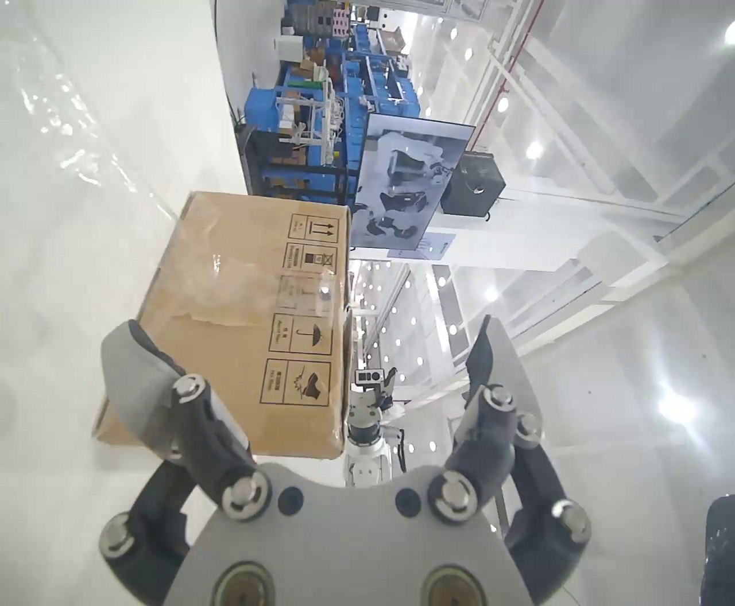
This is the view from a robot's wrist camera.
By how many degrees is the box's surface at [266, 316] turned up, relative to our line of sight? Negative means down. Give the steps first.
Normal (right, down, forward): (0.20, -0.49, -0.85)
Result: 27

